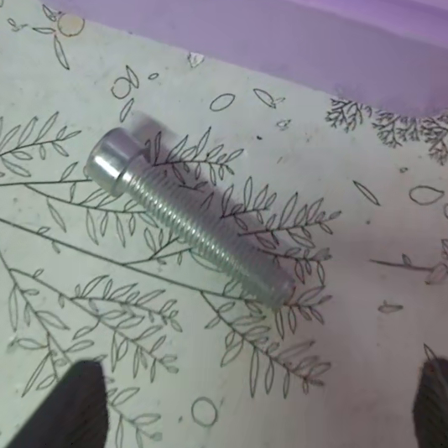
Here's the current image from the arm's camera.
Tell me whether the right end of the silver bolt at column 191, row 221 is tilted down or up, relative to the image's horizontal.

Down.

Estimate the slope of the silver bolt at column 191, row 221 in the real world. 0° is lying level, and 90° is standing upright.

12 deg.

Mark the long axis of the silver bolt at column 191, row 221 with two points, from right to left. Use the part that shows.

column 288, row 299 and column 95, row 144

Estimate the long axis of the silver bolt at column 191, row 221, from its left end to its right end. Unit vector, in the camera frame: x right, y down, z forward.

(0.81, 0.59, 0.02)

